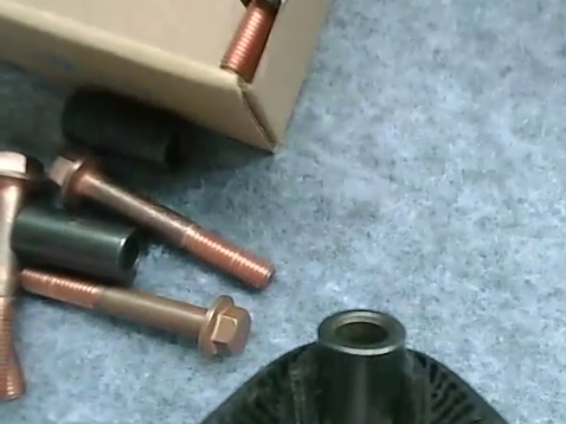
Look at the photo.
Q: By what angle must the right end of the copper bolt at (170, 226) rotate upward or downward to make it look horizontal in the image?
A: turn it 28 degrees upward
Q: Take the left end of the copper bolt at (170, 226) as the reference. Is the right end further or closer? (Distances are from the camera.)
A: closer
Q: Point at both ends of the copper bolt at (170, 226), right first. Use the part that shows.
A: (271, 280) and (53, 163)
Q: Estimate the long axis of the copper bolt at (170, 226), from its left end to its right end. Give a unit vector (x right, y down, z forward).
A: (0.86, 0.48, -0.15)
